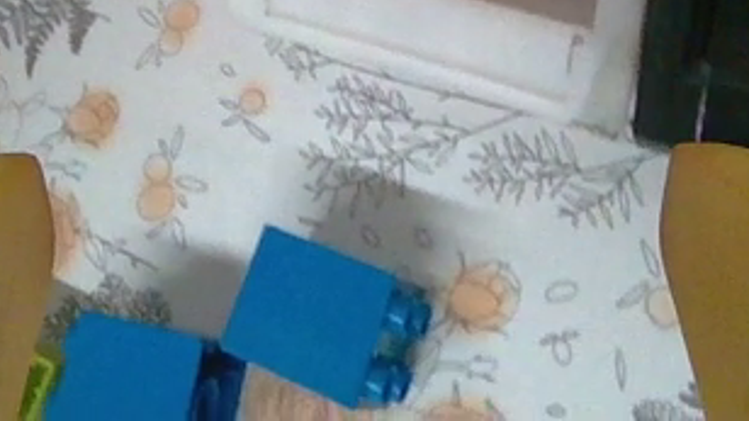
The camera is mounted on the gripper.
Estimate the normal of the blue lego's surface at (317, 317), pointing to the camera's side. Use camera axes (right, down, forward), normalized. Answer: x=-0.29, y=-0.14, z=-0.95
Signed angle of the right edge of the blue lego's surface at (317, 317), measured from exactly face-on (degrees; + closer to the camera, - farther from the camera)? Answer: 20
